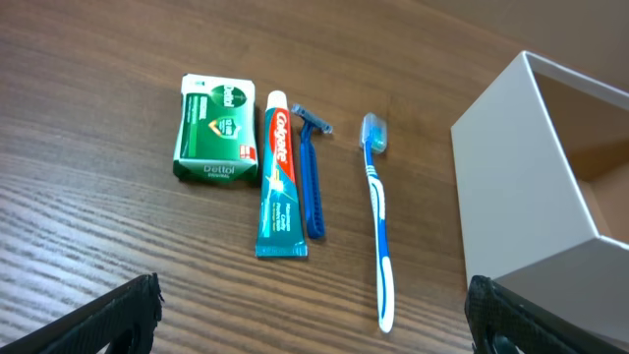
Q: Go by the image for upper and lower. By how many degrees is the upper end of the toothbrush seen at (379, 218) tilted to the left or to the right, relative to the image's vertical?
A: 5 degrees left
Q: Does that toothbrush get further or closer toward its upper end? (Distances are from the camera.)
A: further
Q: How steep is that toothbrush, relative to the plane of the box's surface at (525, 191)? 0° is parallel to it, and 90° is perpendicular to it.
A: 8 degrees
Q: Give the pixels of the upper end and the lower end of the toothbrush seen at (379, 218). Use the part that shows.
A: (369, 113) and (389, 332)
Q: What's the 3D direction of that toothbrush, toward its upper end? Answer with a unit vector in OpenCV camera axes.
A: [0.03, -0.81, 0.59]
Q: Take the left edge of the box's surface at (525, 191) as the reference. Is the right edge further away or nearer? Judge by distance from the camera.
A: nearer
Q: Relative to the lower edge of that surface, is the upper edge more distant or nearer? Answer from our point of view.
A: more distant
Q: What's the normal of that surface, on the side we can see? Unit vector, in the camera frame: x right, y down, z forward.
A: [-0.95, -0.29, -0.10]
